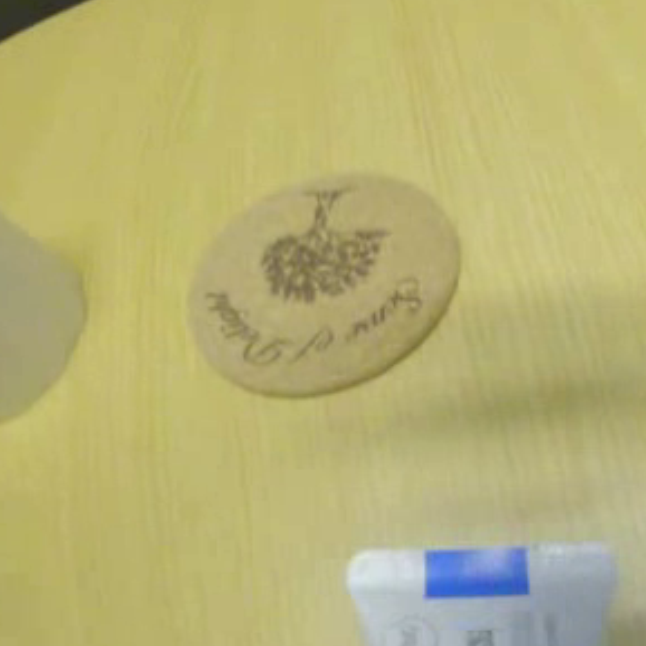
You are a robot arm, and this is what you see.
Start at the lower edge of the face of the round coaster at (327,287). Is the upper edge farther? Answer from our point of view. Yes.
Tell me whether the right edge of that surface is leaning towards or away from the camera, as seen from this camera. Towards the camera.
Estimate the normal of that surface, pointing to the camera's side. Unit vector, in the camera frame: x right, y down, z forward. (-0.32, -0.49, -0.81)
